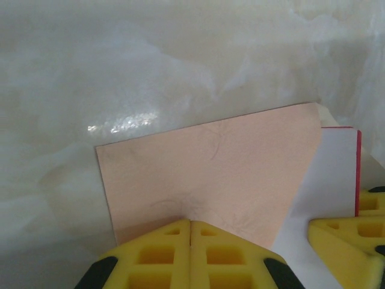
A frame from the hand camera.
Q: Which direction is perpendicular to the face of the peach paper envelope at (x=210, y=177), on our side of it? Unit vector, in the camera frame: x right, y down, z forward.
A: x=0.50, y=0.06, z=-0.86
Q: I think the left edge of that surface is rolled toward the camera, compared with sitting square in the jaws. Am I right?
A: yes
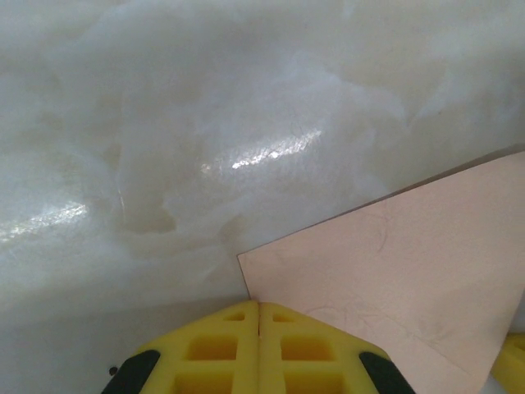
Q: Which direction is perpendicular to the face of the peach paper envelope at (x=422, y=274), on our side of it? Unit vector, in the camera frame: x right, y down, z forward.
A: x=0.31, y=0.11, z=-0.94
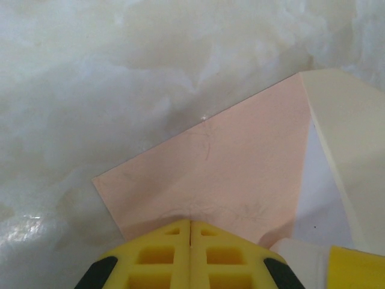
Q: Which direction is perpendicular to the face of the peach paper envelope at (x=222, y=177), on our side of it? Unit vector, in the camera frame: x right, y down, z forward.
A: x=0.37, y=-0.09, z=-0.93
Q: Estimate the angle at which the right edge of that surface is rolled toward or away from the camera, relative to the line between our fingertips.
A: away by 21 degrees
